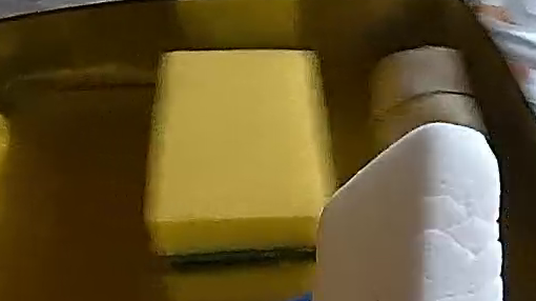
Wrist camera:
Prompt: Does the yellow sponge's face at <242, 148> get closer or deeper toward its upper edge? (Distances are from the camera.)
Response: Deeper.

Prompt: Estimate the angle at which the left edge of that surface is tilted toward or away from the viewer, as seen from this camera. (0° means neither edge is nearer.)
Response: 0 deg.

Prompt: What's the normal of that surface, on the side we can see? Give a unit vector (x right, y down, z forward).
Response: [0.04, -0.67, -0.74]

